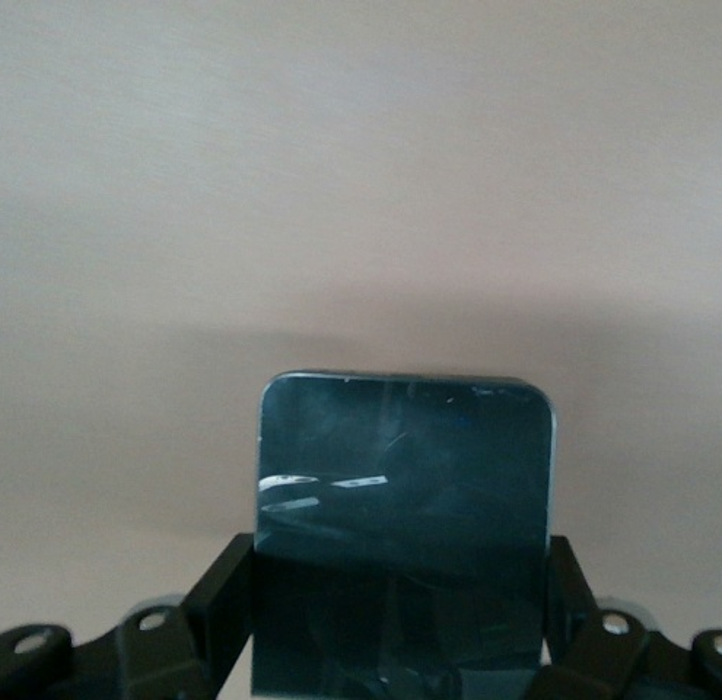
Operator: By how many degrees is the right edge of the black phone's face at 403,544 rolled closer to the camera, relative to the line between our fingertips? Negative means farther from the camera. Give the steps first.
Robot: Normal (right, down, forward): [-0.19, 0.01, -0.98]
Line between the fingertips: [0.99, -0.01, -0.14]
Result: 3
